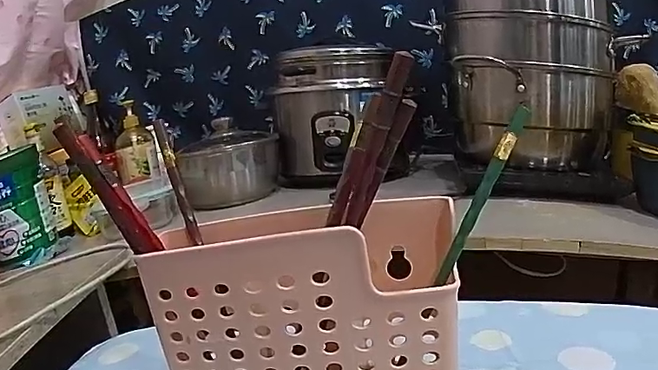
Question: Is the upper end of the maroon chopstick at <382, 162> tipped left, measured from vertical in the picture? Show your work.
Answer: Ends: upper <413, 101>; lower <352, 225>
Result: No.

